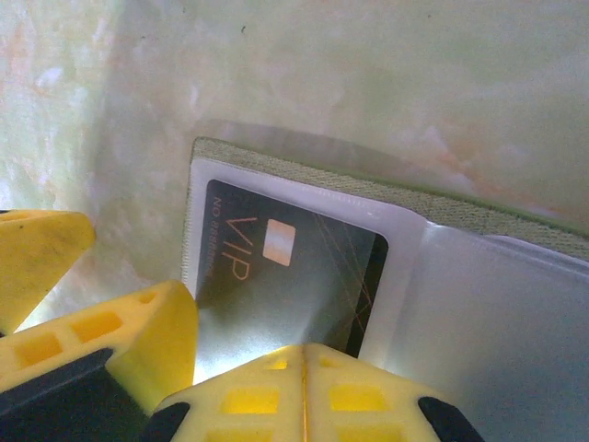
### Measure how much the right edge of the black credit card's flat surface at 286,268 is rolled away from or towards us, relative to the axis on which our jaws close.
towards by 30 degrees

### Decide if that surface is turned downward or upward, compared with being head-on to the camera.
down

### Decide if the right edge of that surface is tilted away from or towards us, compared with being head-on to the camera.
towards

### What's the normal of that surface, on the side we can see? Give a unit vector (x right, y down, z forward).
(-0.51, 0.17, -0.84)

